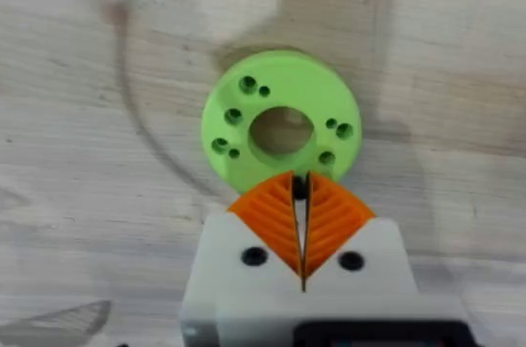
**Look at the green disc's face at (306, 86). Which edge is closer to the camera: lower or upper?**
Upper

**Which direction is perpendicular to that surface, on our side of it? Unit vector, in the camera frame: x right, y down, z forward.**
(-0.04, 0.49, -0.87)

